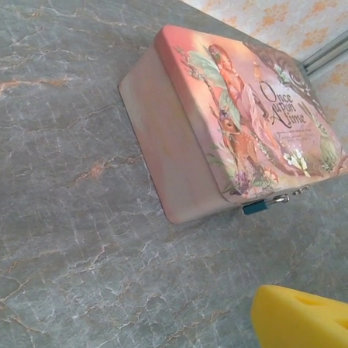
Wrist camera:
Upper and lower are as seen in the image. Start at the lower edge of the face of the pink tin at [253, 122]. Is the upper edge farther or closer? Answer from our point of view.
farther
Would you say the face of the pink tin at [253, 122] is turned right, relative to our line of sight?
yes
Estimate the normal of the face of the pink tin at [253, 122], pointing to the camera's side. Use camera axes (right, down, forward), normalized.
x=0.65, y=-0.40, z=-0.65
